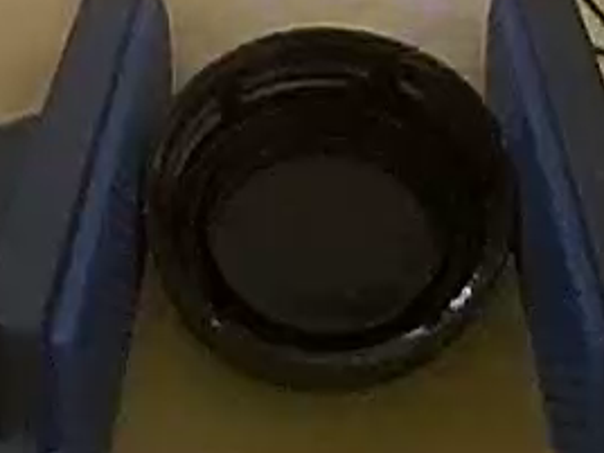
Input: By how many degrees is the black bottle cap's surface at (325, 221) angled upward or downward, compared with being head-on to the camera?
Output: 1° upward
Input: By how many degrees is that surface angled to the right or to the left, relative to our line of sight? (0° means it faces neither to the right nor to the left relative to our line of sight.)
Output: 4° to the left
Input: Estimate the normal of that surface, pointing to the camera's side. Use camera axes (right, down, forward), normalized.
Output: [-0.09, -0.02, -1.00]
